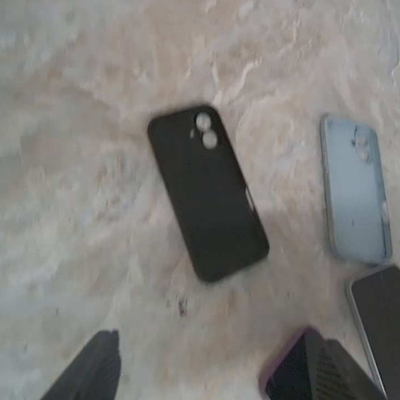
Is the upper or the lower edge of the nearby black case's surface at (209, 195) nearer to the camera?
Lower
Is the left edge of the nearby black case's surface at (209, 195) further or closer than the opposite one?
Closer
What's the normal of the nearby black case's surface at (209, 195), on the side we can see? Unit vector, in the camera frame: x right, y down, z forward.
[0.32, -0.26, -0.91]
